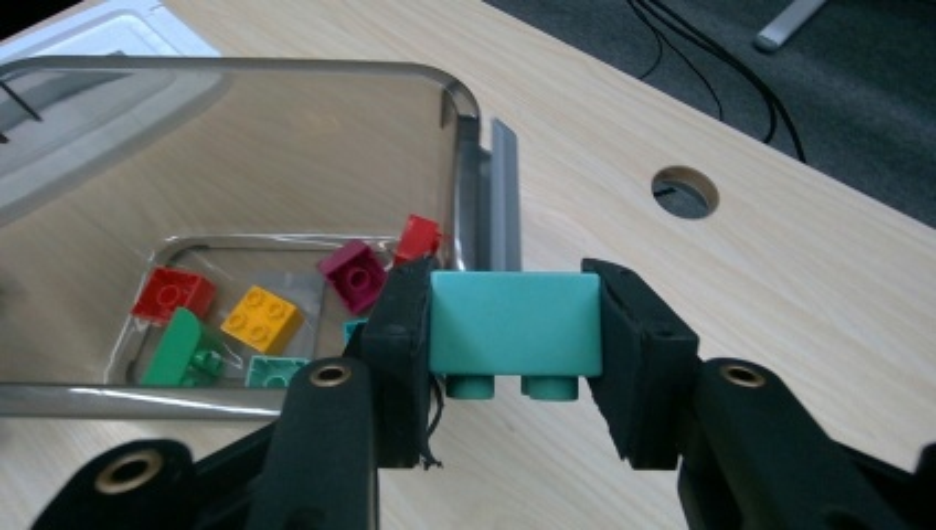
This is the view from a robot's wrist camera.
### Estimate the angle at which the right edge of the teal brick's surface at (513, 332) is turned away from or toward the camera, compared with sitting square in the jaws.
3 degrees toward

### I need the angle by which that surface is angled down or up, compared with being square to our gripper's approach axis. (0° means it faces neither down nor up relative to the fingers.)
30 degrees up

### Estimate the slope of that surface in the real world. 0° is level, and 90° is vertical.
17 degrees

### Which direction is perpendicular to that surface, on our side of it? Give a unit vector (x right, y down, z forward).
x=-0.04, y=-0.21, z=-0.98

